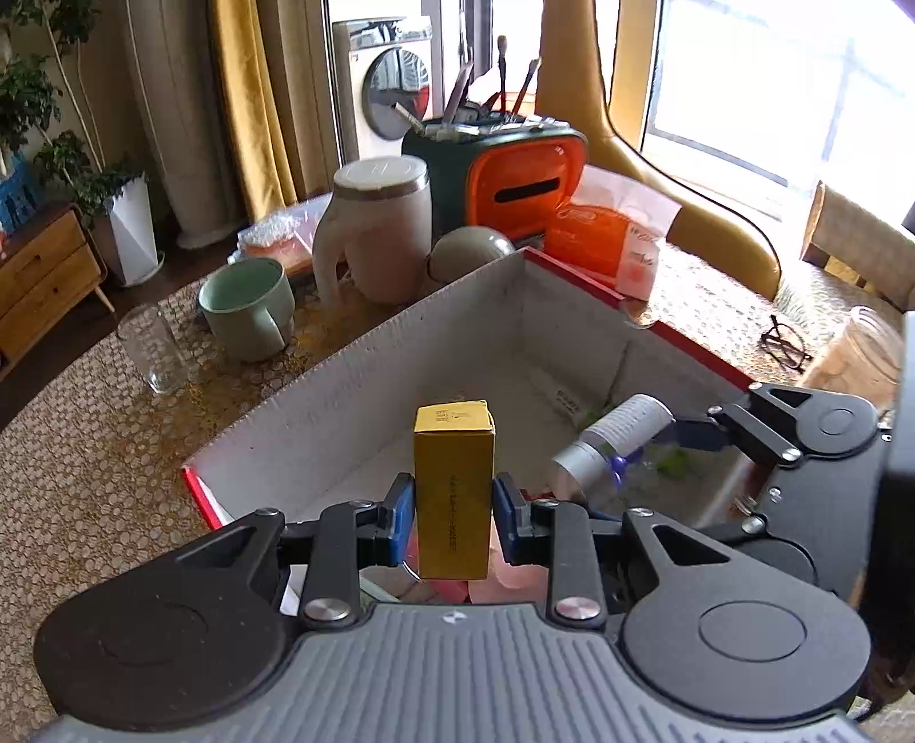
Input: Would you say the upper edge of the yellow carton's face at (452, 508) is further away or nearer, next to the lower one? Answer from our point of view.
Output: Nearer
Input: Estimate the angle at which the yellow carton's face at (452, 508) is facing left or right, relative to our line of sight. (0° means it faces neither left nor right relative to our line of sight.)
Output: Left by 4°
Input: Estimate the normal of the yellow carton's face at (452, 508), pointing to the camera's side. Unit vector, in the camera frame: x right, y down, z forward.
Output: (-0.05, 0.15, -0.99)
